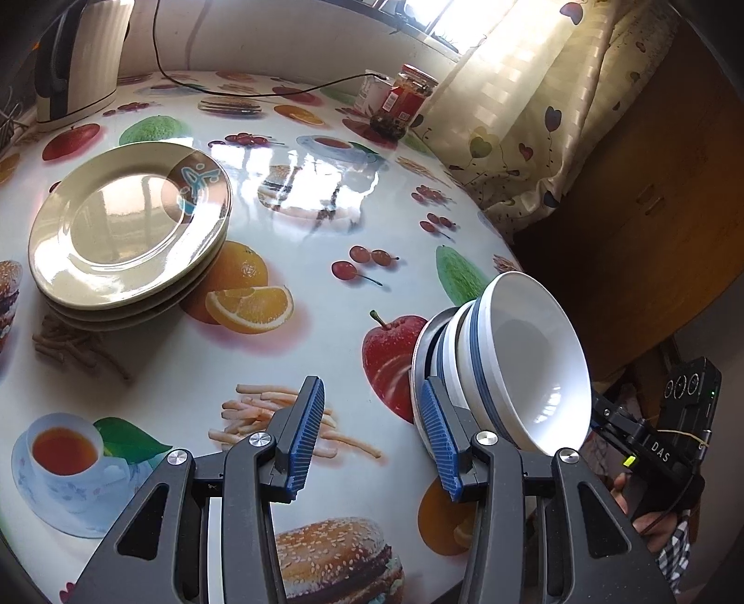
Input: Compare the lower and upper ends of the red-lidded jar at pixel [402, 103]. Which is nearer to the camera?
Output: the upper end
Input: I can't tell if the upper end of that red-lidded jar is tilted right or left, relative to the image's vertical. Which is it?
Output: right
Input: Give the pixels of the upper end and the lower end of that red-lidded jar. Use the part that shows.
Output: [421, 70] and [384, 136]
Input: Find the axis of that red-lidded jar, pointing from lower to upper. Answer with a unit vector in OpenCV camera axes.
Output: [0.40, -0.56, -0.73]
